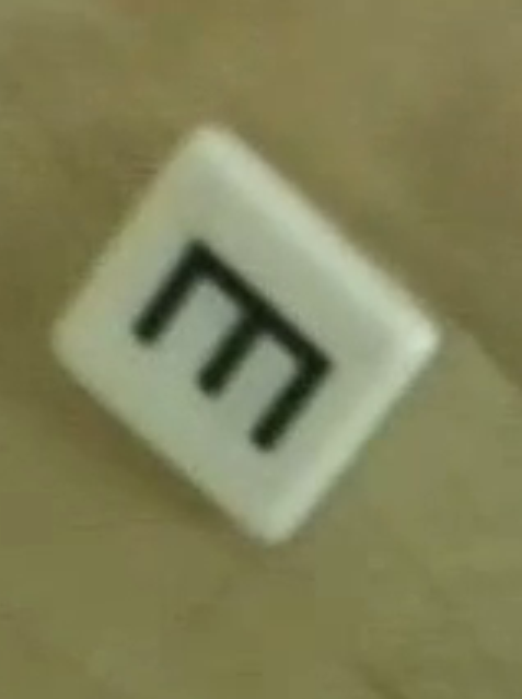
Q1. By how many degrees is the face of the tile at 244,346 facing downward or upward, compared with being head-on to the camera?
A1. 10 degrees down.

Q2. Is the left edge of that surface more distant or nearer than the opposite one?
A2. More distant.

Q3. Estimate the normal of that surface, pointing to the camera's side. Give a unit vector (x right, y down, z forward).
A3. (-0.39, 0.15, -0.91)

